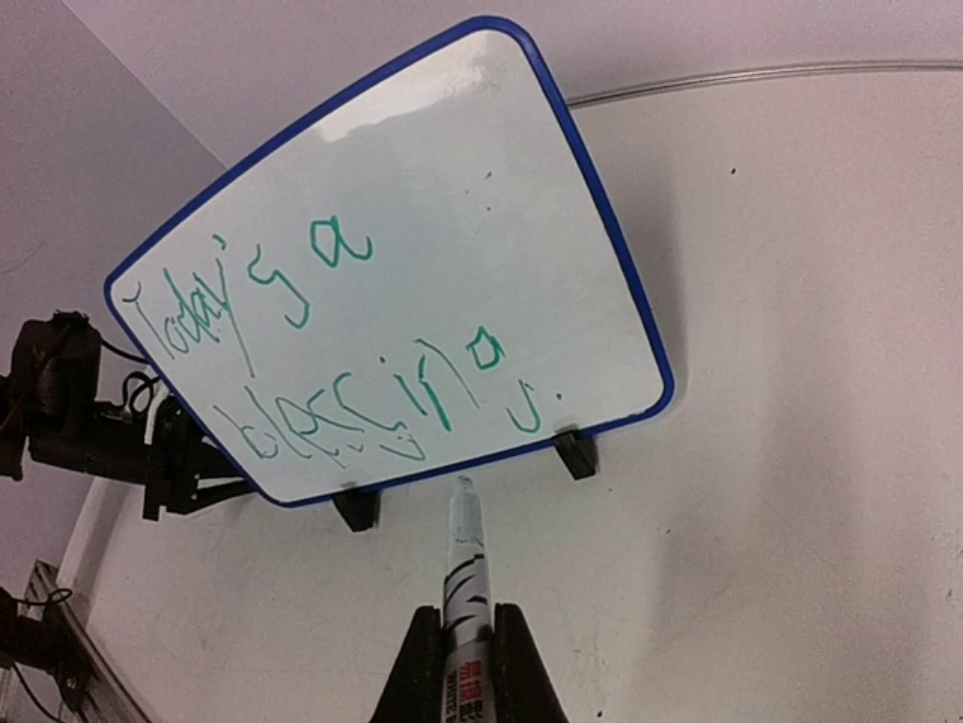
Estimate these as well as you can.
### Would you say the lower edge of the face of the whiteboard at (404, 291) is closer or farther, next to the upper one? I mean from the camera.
Farther

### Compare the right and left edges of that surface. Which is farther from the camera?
The left edge

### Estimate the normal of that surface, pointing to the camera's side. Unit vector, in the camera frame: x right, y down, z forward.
x=-0.13, y=0.59, z=-0.80

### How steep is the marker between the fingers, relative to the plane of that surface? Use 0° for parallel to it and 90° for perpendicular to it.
66°

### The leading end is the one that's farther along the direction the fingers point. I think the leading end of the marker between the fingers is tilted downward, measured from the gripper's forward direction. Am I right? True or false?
True

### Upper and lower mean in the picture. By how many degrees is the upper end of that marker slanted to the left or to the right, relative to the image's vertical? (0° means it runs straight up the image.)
1° to the left

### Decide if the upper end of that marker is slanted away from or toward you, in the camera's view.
Away from me

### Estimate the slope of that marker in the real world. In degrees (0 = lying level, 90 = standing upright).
33°

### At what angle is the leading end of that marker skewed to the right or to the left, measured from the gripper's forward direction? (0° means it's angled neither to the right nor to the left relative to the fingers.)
1° to the left

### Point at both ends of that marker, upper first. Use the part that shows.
(465, 476) and (469, 722)

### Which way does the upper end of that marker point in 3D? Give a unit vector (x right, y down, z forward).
x=-0.04, y=-0.26, z=0.97

